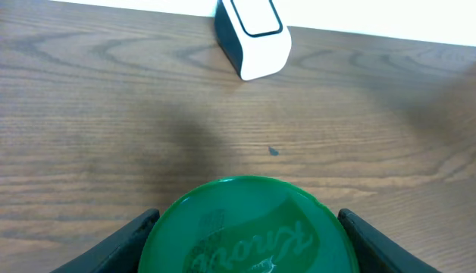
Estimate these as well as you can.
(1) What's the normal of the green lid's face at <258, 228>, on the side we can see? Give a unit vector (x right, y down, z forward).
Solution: [-0.04, -0.65, -0.76]
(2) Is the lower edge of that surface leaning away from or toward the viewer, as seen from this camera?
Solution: Toward
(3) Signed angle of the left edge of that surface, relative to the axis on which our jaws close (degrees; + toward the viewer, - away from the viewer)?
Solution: -1
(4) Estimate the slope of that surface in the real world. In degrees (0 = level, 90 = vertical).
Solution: 19 deg
